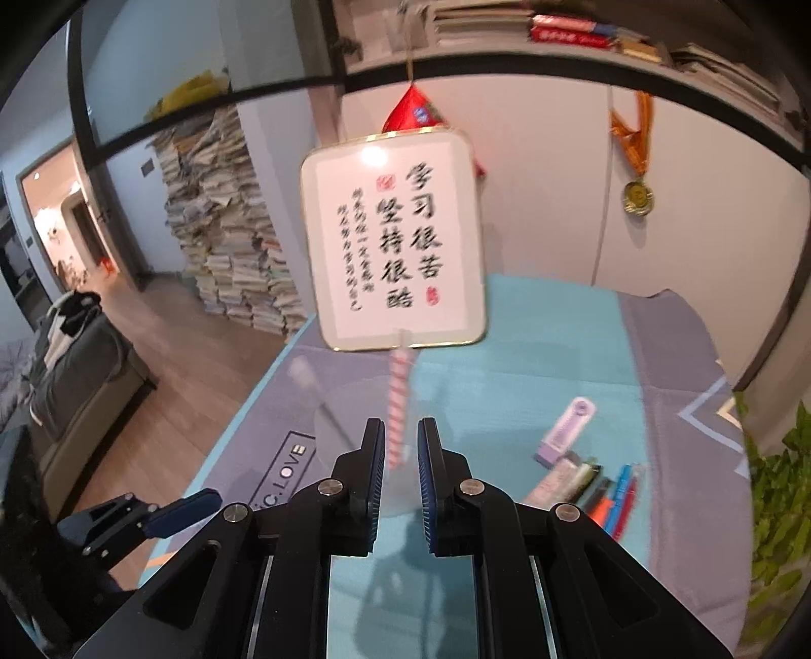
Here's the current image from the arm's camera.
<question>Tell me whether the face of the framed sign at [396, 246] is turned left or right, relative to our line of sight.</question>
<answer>Left</answer>
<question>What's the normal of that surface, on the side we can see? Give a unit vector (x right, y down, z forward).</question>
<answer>[-0.12, 0.27, -0.95]</answer>
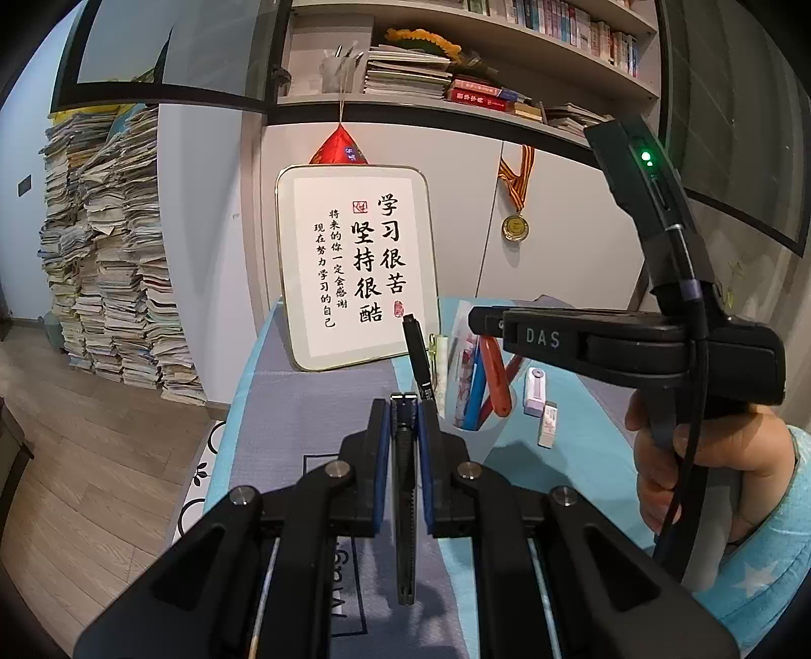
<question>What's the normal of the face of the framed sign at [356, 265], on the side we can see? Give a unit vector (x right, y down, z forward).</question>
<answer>[0.41, 0.10, -0.91]</answer>
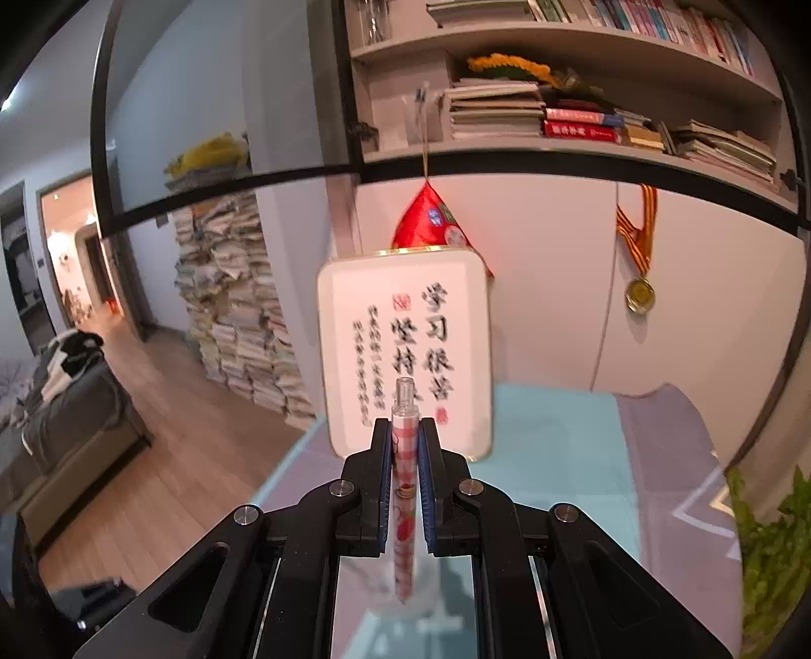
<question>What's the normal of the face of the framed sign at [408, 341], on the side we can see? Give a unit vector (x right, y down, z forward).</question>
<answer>[-0.12, 0.03, -0.99]</answer>
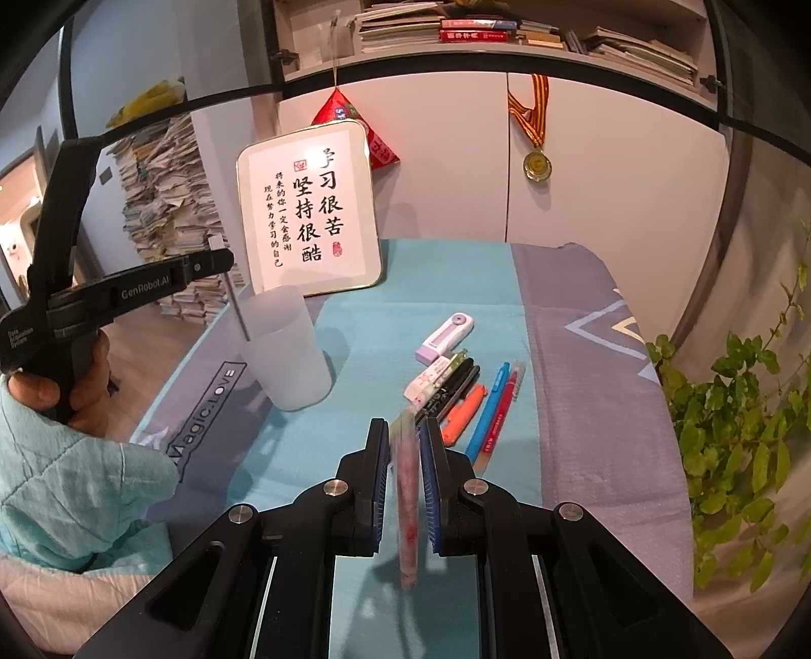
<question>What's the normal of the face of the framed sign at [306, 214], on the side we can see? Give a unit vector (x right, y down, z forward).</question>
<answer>[0.03, 0.26, -0.96]</answer>
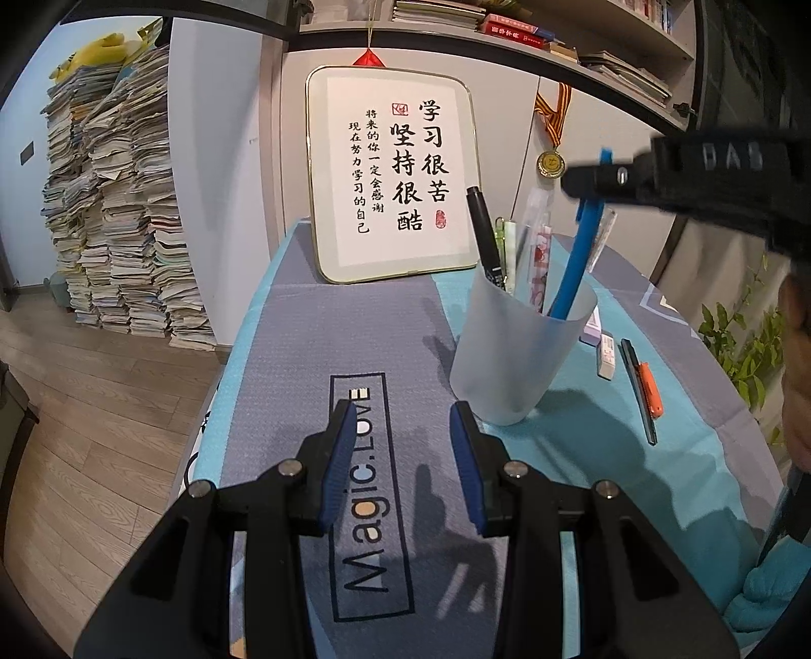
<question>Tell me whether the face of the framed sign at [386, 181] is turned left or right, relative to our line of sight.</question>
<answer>Right</answer>
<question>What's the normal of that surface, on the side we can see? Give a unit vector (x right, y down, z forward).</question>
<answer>[0.37, 0.25, -0.90]</answer>
